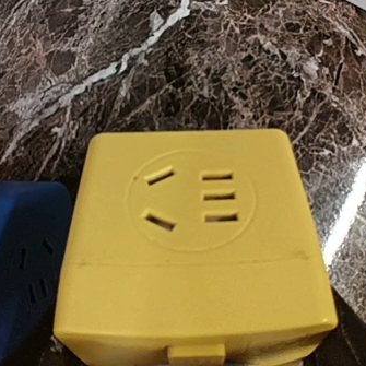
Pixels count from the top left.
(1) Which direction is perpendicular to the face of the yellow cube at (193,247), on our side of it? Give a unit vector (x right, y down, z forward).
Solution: (-0.02, -0.65, -0.76)
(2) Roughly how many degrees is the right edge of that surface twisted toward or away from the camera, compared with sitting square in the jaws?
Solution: away from the camera by 2 degrees
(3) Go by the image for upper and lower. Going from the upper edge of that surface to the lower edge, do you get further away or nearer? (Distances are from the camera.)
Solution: nearer
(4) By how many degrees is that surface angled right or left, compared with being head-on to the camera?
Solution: 0 degrees
